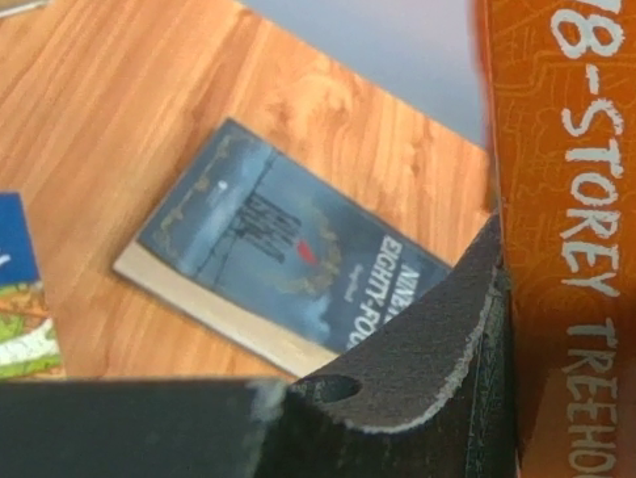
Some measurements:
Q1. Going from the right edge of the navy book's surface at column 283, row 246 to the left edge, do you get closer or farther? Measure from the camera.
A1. Closer

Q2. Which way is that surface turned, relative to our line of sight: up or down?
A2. Up

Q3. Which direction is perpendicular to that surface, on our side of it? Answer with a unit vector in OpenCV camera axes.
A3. x=0.53, y=-0.59, z=-0.61

